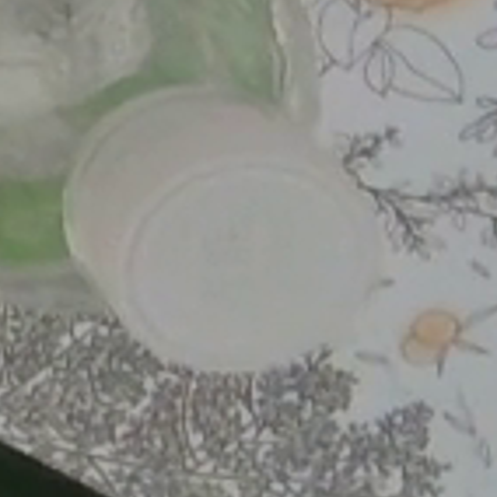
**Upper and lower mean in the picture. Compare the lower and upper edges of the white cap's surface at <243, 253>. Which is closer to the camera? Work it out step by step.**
Normal (right, down, forward): x=0.27, y=0.42, z=-0.86
Result: The upper edge.

